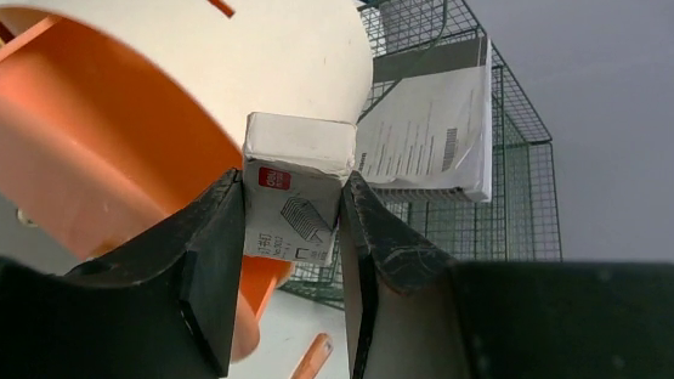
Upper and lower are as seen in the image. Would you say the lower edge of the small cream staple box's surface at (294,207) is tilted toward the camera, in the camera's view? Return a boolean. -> false
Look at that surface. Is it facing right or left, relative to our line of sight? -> left
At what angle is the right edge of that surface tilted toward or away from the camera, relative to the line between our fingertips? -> toward the camera by 7°
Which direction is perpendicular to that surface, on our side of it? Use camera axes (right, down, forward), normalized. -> (-0.09, 0.75, -0.66)
